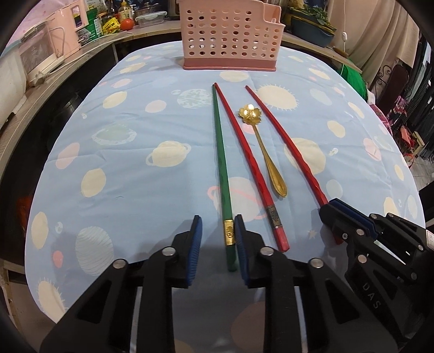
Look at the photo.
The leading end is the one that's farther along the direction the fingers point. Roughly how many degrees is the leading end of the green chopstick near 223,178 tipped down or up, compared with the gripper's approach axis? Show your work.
Ends: upper 213,85; lower 232,271
Axis, lower to upper (right, down, forward): x=-0.07, y=-0.87, z=0.50
Fingers: x=-0.01, y=-0.27, z=0.96
Result: up by 45°
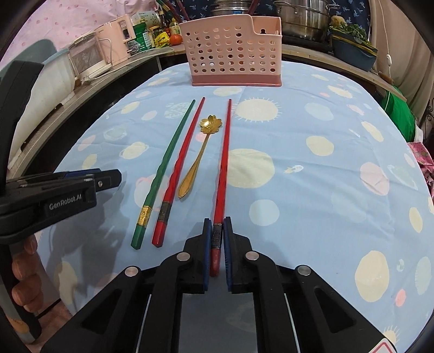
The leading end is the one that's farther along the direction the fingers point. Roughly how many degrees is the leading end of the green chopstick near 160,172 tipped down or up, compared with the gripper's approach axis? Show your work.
Ends: upper 194,99; lower 134,249
Axis, lower to upper (right, down, forward): x=0.12, y=-0.78, z=0.61
Fingers: x=0.00, y=-0.22, z=0.98
Result: up by 39°
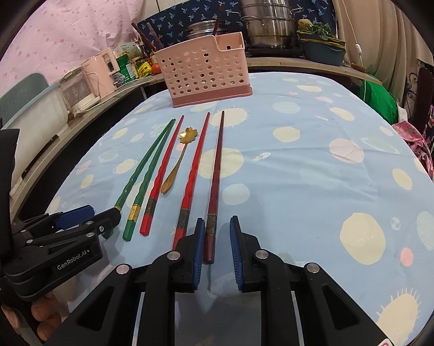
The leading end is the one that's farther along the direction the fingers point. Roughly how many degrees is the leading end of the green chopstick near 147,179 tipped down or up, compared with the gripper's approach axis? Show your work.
Ends: upper 174,119; lower 125,241
Axis, lower to upper (right, down, forward): x=0.02, y=-0.68, z=0.73
Fingers: x=0.00, y=-0.20, z=0.98
Result: up by 31°
